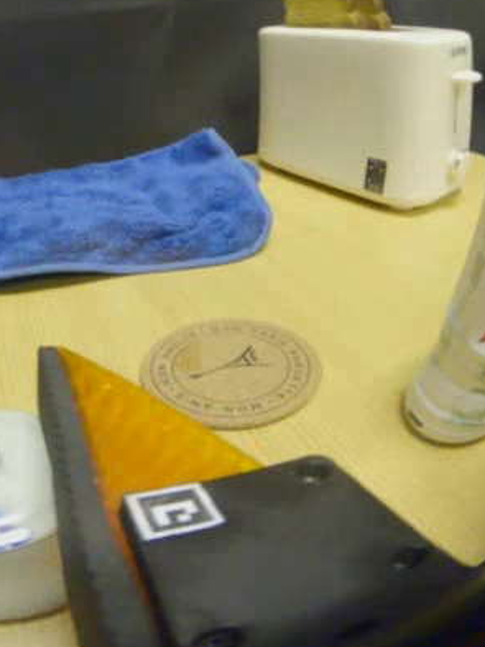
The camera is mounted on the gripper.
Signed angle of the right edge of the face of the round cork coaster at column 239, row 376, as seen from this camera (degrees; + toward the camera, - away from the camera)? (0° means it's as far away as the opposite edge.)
-6

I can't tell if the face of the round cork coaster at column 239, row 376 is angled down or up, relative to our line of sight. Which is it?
Up

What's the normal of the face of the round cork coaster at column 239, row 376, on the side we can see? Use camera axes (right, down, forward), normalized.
x=0.05, y=-0.80, z=-0.60

